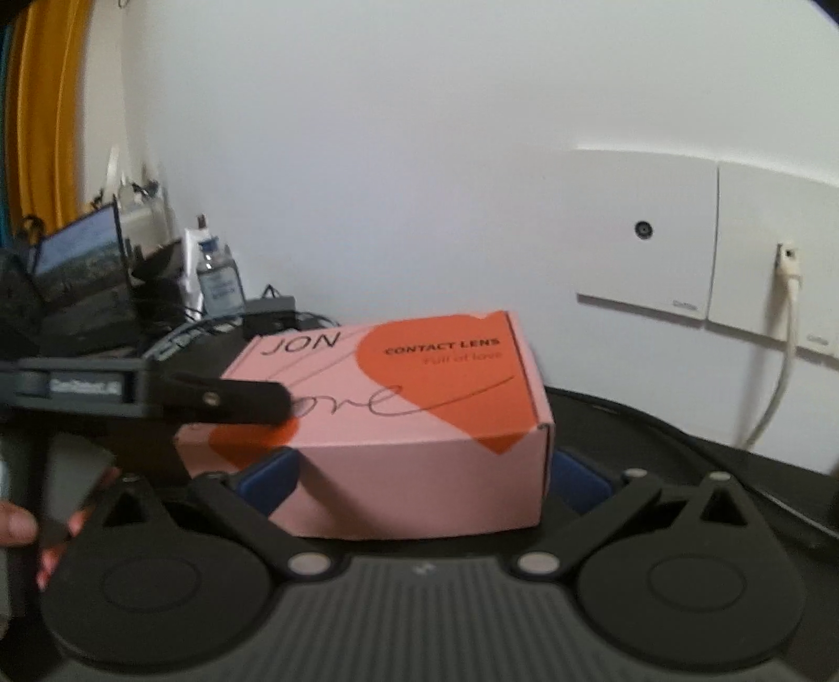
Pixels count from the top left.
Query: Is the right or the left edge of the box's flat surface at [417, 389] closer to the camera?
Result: The right edge
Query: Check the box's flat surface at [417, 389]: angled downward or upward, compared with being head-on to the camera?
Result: Upward
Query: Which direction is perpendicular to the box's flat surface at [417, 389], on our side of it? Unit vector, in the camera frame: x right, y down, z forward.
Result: (-0.20, -0.88, -0.44)
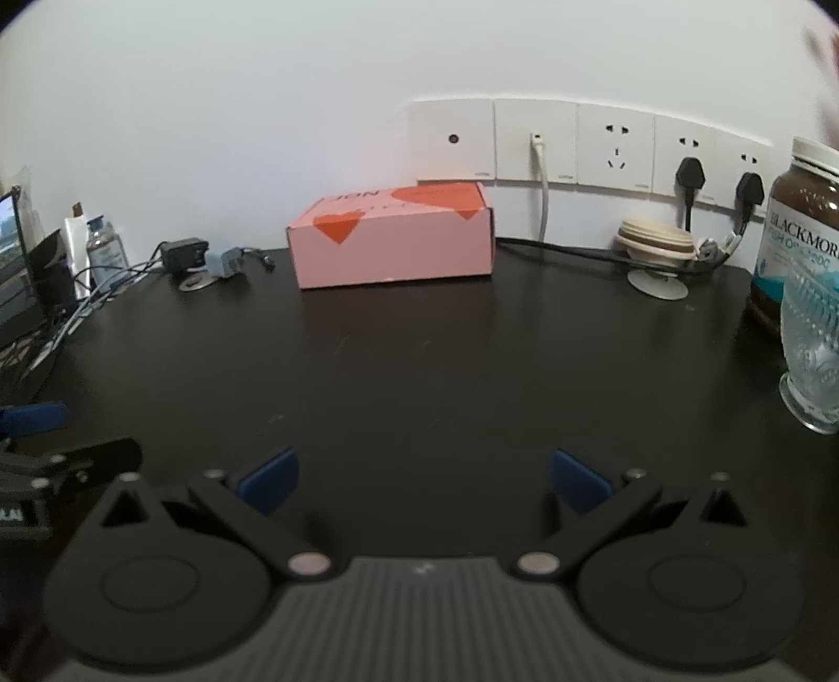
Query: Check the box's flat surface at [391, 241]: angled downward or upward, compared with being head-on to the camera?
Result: Downward
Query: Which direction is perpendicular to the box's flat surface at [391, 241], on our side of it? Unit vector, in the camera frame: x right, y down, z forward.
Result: (-0.06, 0.51, -0.86)
